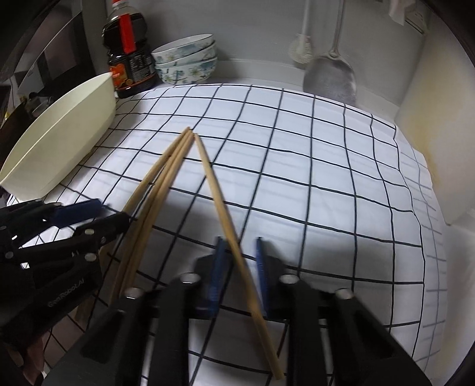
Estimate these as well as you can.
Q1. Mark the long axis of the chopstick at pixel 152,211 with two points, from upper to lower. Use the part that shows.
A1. 191,132 and 126,295

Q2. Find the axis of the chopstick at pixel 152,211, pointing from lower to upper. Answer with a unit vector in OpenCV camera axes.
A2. x=0.16, y=-0.81, z=0.57

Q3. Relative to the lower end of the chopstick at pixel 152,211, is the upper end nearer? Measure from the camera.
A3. no

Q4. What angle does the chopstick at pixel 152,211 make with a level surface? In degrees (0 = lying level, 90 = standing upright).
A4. 0°

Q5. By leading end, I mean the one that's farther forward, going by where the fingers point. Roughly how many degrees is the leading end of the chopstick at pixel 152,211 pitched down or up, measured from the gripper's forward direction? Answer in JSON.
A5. {"direction": "up", "degrees": 43}

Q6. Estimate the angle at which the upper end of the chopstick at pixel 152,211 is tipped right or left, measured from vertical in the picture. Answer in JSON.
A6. {"direction": "right", "degrees": 22}

